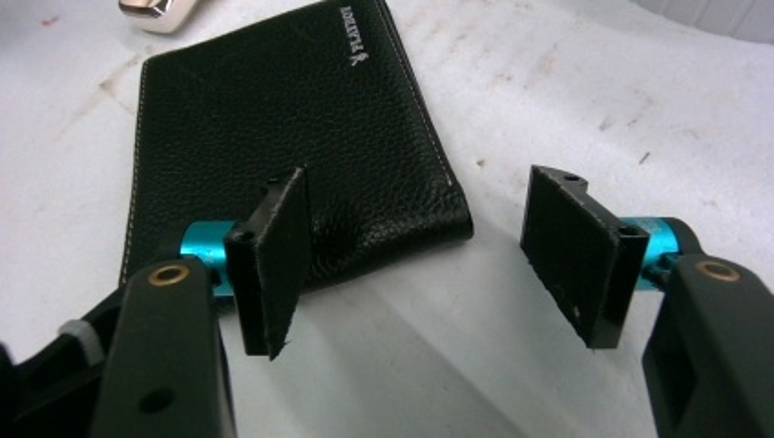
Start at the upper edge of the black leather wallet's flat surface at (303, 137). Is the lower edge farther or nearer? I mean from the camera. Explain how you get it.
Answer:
Normal (right, down, forward): (-0.22, -0.46, -0.86)
Result: nearer
